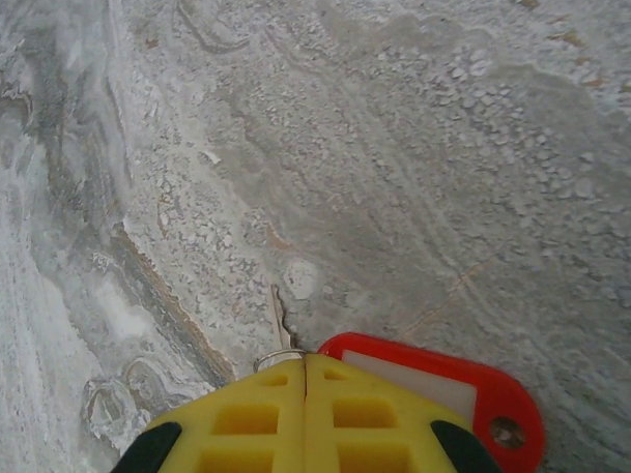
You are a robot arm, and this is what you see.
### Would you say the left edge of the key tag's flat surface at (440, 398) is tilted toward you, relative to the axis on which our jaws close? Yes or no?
no

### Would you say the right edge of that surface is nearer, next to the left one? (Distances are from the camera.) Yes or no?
yes

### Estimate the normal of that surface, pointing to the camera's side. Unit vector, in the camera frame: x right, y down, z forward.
[-0.51, -0.11, -0.85]

